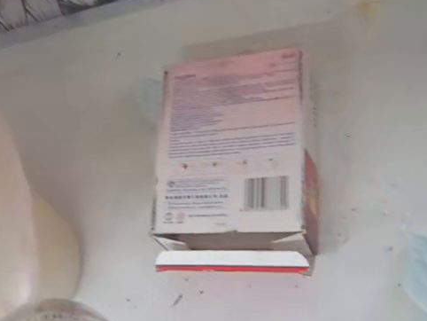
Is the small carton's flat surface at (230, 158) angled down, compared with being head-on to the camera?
no

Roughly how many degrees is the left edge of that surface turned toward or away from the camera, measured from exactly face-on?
11° away

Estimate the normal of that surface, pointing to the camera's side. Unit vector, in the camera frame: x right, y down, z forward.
[-0.19, -0.41, -0.89]

